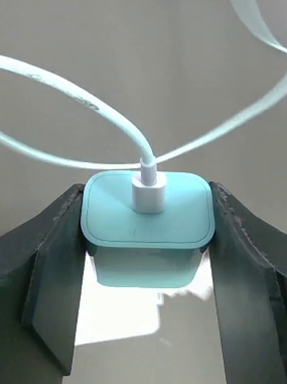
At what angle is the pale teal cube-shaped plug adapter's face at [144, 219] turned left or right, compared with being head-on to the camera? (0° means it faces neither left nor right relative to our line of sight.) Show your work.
Normal (right, down, forward): x=0.01, y=-0.46, z=-0.89
Result: right by 1°
